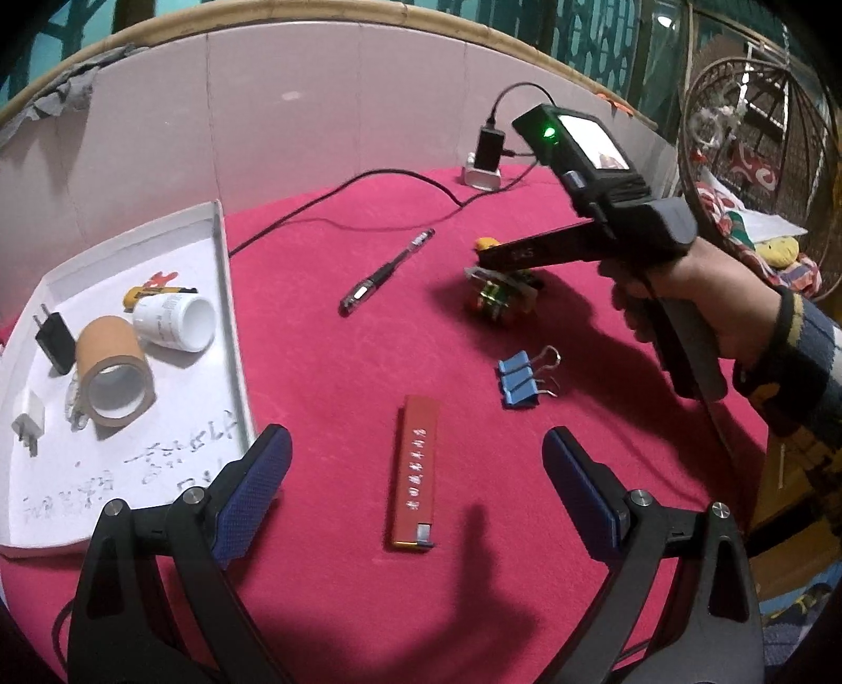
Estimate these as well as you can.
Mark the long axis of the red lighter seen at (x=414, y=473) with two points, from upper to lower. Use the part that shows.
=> (x=418, y=395) and (x=410, y=550)
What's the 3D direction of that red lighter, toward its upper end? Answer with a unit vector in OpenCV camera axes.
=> x=0.04, y=-0.72, z=0.70
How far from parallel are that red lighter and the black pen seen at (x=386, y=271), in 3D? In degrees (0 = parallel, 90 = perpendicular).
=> 24 deg
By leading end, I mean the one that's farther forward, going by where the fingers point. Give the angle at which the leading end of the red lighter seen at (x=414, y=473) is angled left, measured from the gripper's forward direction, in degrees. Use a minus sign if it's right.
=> -3
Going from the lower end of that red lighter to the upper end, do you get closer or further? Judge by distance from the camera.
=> further
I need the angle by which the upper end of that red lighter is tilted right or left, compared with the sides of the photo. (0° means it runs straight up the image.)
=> right by 3 deg
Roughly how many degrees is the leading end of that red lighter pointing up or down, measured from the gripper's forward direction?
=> up by 31 deg
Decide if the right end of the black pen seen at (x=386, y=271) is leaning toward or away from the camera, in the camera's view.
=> away
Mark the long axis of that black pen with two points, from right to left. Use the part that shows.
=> (x=434, y=230) and (x=339, y=313)
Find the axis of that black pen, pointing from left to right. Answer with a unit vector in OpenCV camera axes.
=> x=0.44, y=-0.61, z=0.66
